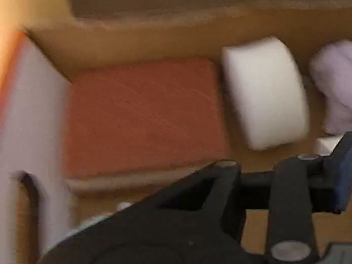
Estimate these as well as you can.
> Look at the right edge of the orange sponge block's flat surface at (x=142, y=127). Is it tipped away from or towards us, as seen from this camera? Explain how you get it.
Normal (right, down, forward): (-0.17, -0.49, -0.85)
Result: Towards.
